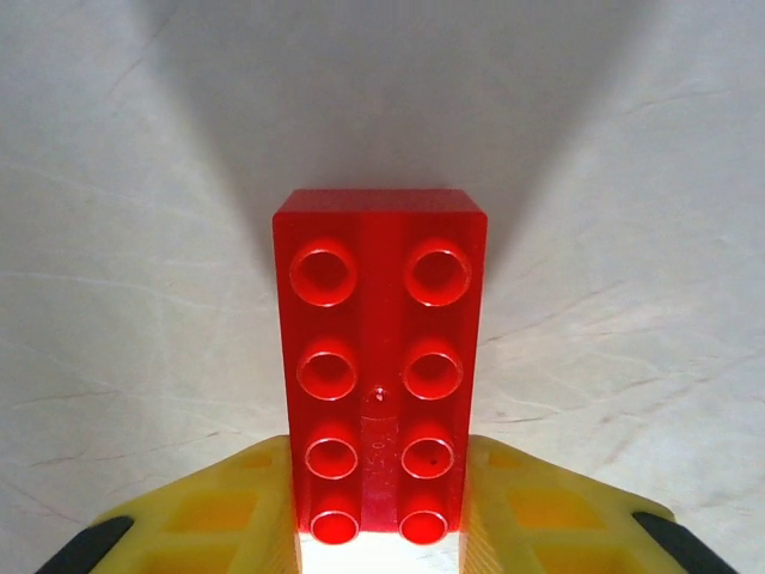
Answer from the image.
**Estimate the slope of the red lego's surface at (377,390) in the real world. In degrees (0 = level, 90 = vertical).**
1°

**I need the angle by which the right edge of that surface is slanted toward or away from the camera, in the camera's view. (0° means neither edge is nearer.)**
0°

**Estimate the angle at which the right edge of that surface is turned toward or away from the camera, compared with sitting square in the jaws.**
1° toward

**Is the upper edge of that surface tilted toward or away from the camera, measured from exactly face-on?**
Toward

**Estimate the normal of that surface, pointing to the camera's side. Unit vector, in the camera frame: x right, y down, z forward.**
[0.00, 0.36, -0.93]

